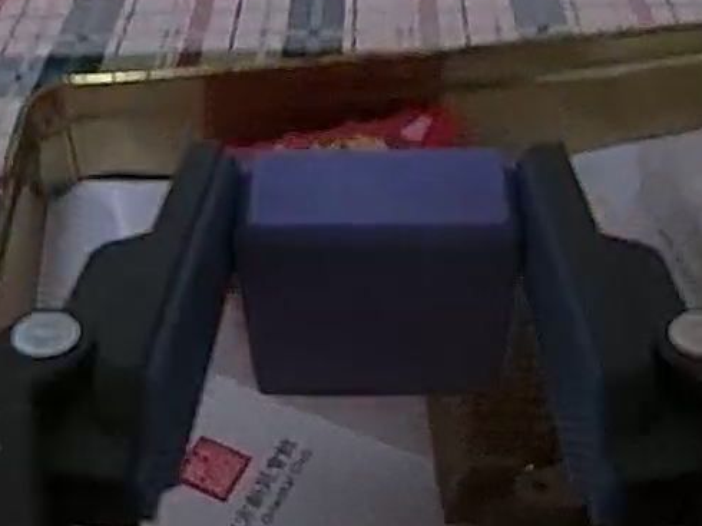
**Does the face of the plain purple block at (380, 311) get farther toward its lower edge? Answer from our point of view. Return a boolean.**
true

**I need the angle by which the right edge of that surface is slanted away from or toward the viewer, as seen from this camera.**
0 deg

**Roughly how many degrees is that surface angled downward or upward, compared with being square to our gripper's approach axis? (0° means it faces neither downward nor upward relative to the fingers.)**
downward by 7 deg

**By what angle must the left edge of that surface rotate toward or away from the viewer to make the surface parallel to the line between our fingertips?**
turn it toward the viewer by 1 deg

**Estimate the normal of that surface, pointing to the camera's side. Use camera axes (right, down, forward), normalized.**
[-0.03, 0.67, -0.74]

